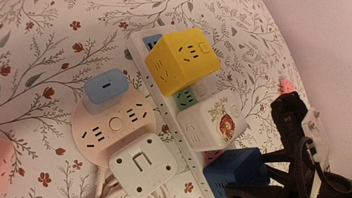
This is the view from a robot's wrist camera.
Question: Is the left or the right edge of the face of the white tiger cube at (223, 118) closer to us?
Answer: Left.

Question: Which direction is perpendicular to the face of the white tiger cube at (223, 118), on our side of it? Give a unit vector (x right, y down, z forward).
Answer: [0.45, -0.30, -0.84]

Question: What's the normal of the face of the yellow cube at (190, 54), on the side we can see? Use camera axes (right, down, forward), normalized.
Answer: [0.43, -0.27, -0.86]

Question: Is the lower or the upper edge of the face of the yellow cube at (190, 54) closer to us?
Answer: Lower.

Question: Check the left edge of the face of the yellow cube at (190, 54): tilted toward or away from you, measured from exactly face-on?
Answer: Toward.

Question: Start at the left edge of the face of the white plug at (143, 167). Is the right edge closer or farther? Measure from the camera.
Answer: Farther.

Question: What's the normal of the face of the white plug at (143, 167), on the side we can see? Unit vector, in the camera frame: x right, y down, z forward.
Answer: [0.36, -0.46, -0.82]

